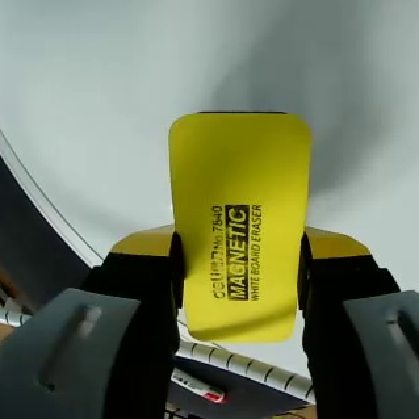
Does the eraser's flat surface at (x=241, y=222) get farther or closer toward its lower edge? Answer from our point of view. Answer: Farther.
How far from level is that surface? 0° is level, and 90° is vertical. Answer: 4°.
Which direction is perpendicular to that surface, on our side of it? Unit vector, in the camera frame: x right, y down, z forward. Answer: (-0.14, 0.33, -0.93)
